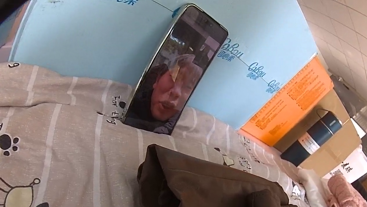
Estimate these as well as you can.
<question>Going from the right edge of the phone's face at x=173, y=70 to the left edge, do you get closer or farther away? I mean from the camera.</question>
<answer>closer</answer>
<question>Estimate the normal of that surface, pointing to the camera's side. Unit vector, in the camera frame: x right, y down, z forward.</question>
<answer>x=0.52, y=0.34, z=-0.78</answer>
